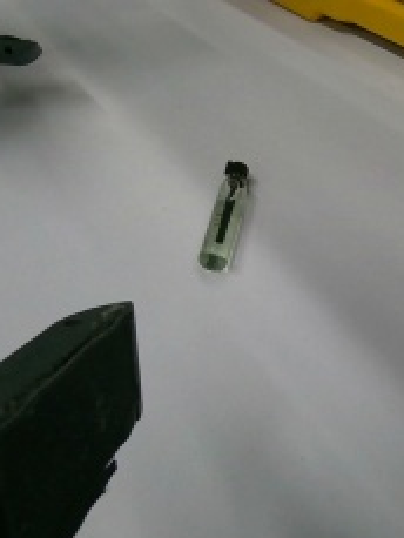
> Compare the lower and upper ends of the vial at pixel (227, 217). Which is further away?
Upper.
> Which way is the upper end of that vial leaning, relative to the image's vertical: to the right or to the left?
Right.
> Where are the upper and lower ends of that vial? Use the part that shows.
(242, 162) and (212, 270)
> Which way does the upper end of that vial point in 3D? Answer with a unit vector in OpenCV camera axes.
(0.22, -0.78, 0.58)
